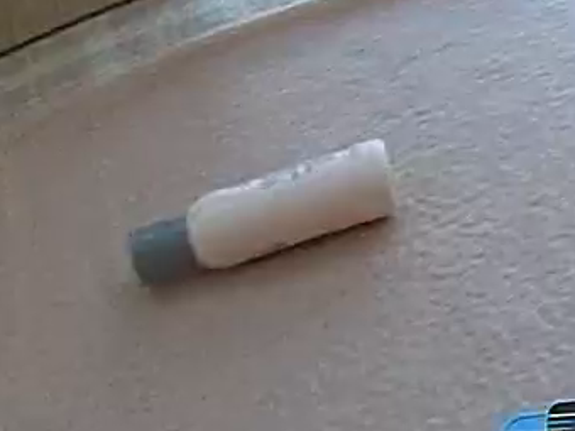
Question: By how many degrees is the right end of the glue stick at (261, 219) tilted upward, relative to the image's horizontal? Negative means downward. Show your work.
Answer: Ends: right (392, 176); left (132, 266)
Result: 19

